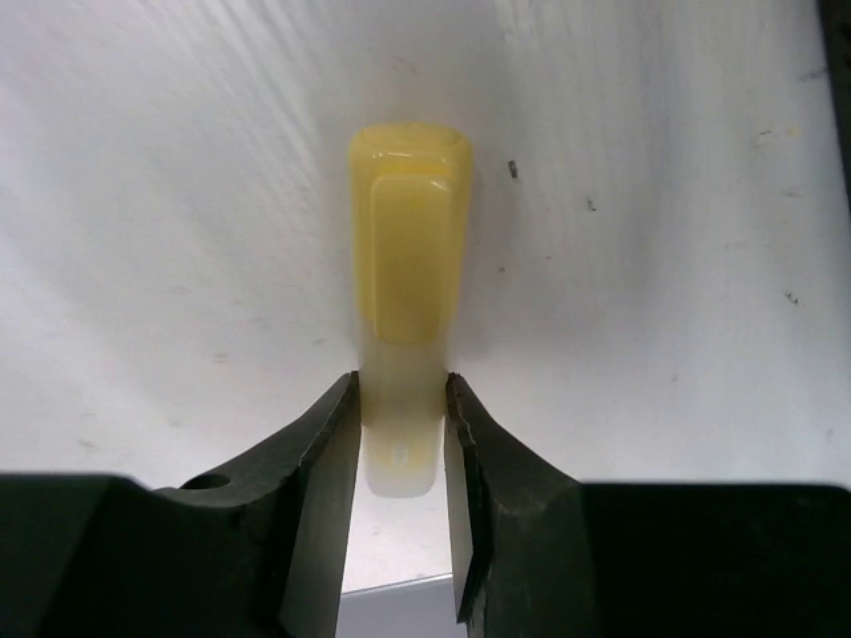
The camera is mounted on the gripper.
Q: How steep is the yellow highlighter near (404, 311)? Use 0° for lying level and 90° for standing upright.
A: 3°
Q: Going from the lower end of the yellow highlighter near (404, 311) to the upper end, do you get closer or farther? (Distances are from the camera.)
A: closer
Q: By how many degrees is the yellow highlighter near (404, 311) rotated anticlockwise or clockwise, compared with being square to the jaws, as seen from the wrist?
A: 3° clockwise
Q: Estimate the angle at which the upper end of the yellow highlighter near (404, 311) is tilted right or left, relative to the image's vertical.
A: 2° right
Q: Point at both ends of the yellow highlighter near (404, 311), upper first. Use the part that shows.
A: (410, 123) and (398, 496)
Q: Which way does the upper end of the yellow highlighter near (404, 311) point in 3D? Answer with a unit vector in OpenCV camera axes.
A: x=0.05, y=-0.79, z=-0.62
